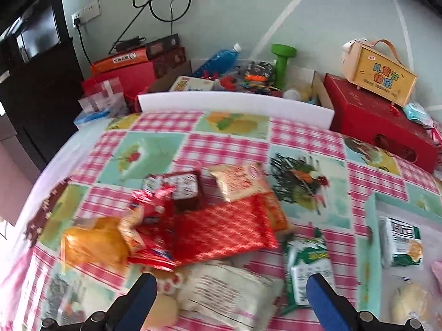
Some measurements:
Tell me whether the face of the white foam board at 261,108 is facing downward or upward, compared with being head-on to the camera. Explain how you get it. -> Normal (right, down, forward): [-0.24, 0.45, -0.86]
Result: down
